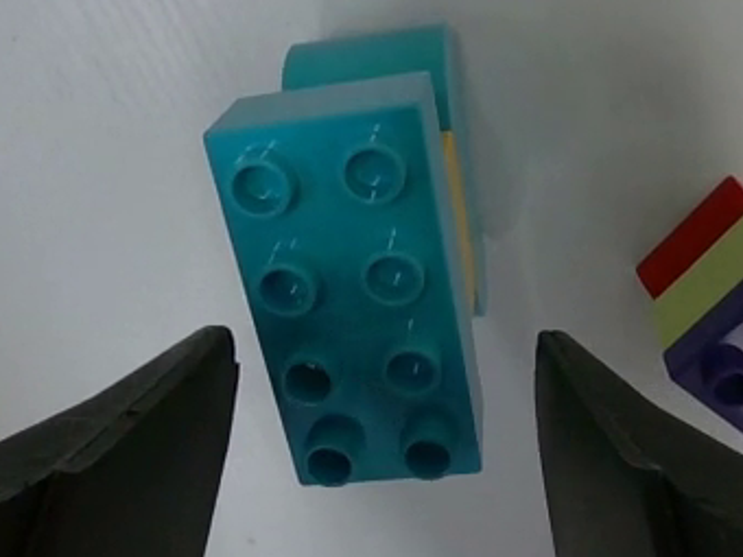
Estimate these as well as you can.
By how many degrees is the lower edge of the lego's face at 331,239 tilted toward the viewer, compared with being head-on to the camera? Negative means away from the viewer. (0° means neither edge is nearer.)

-24

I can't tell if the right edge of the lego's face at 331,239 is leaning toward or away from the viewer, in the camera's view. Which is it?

Toward

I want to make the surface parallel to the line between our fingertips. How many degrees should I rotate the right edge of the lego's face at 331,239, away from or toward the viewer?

Turn it away from the viewer by 2 degrees

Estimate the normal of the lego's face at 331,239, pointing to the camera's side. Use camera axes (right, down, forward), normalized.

(-0.09, 0.45, -0.89)

